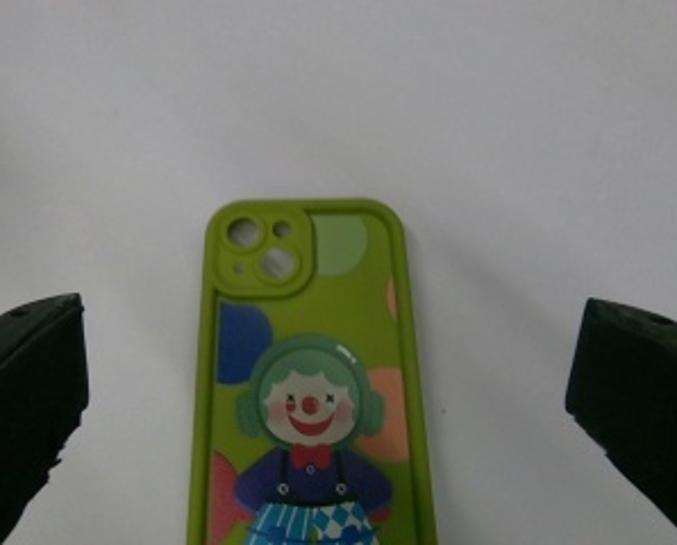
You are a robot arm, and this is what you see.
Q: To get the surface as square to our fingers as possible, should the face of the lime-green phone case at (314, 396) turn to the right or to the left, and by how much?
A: Turn it right by 3 degrees
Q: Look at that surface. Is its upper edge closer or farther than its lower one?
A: Farther
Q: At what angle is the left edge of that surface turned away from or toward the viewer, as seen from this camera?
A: Toward by 3 degrees
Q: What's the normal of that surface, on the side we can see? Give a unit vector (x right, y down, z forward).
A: [0.09, -0.38, -0.92]
